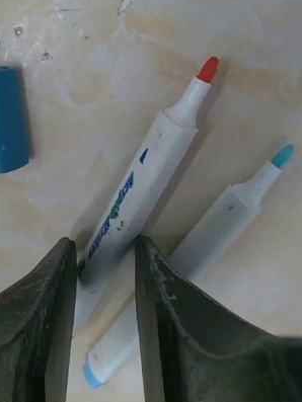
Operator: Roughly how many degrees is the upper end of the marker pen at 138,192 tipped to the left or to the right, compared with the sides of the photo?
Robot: right by 29°
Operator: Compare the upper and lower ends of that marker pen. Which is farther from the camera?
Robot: lower
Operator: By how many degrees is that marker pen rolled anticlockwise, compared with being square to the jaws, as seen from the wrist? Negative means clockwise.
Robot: -27
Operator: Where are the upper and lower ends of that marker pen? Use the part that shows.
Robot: 213,56 and 64,328
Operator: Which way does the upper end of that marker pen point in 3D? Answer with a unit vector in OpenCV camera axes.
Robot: [0.45, -0.81, -0.38]
